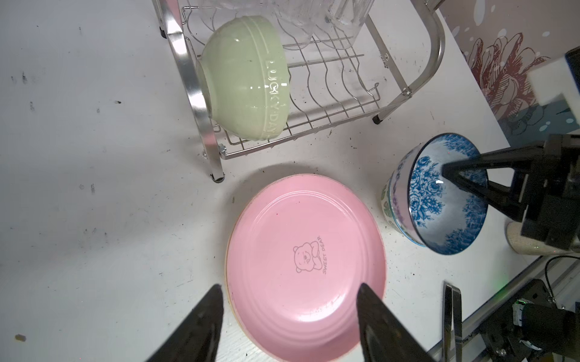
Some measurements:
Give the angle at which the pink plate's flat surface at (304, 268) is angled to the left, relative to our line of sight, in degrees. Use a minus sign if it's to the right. -18
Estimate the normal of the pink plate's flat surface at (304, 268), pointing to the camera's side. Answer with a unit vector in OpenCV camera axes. x=0.24, y=-0.23, z=-0.94
